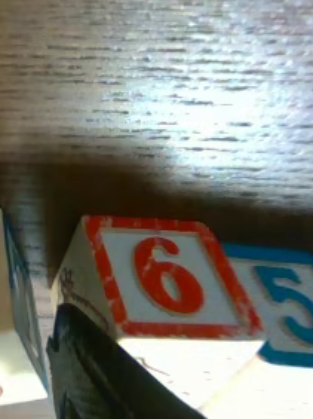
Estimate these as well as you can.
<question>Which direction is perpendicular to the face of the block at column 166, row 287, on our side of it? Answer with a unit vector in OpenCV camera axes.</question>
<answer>x=0.34, y=-0.70, z=-0.63</answer>
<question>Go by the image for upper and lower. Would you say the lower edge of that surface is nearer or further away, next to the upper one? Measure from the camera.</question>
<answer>nearer</answer>
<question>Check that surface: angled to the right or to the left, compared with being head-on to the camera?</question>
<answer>right</answer>
